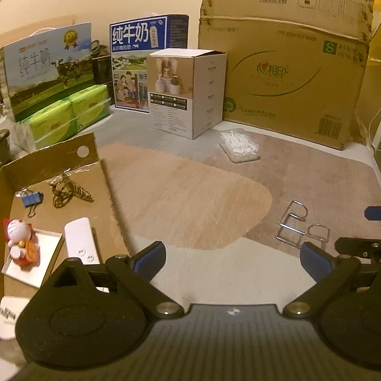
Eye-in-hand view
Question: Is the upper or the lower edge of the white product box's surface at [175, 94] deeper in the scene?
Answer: The lower edge.

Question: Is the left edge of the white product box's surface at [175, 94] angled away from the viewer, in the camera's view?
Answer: Yes.

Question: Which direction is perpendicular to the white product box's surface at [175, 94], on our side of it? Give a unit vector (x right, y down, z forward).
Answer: x=-0.56, y=0.55, z=-0.62

